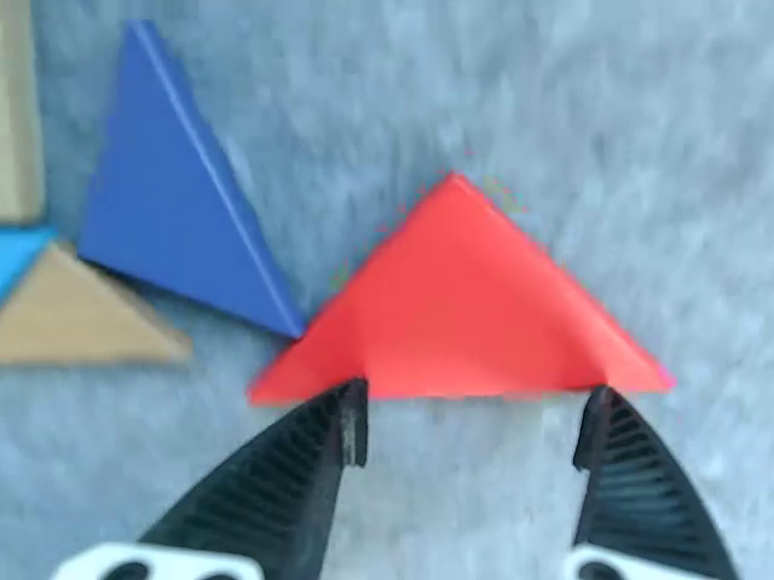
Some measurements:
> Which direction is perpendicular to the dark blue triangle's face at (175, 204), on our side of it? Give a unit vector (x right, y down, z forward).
[-0.04, 0.31, -0.95]
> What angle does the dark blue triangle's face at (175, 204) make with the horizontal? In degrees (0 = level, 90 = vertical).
2 deg
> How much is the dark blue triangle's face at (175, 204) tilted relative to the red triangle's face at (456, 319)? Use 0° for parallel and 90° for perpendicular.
3 deg
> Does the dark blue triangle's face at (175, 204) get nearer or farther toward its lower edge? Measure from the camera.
Farther
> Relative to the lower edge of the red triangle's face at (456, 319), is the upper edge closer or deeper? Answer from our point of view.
Closer
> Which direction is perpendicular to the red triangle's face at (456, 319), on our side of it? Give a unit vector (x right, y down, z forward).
[-0.05, 0.36, -0.93]
